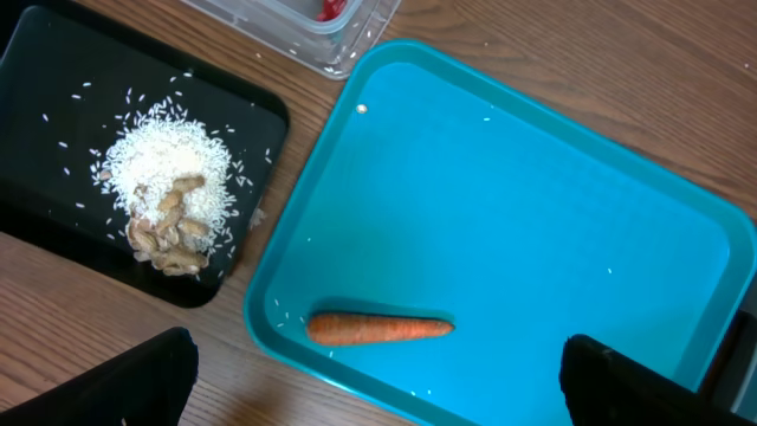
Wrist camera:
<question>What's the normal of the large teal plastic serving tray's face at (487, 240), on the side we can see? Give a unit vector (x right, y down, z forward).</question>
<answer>x=0.05, y=0.03, z=-1.00</answer>
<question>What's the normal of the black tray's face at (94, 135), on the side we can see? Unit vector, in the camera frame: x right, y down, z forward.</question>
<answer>x=0.04, y=0.02, z=-1.00</answer>
